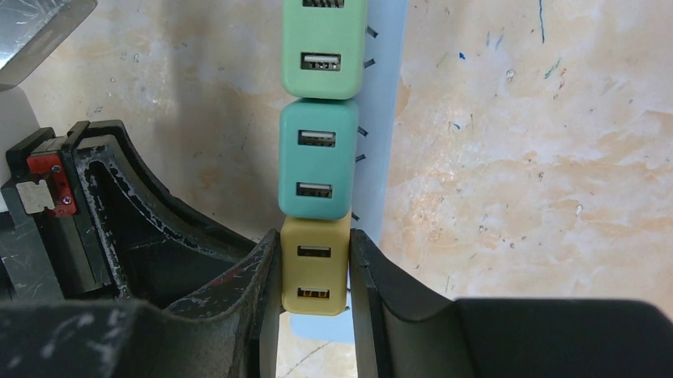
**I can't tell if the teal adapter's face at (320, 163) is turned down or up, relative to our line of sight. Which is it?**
down

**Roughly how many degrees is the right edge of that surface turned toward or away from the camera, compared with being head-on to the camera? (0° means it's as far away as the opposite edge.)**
toward the camera by 3 degrees

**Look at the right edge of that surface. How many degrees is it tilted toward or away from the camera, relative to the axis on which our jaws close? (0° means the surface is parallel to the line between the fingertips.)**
toward the camera by 2 degrees

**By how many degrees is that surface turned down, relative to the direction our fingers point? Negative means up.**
-33

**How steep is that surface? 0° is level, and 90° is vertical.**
3 degrees

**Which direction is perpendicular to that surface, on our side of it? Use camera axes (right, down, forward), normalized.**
[-0.01, 0.30, -0.95]

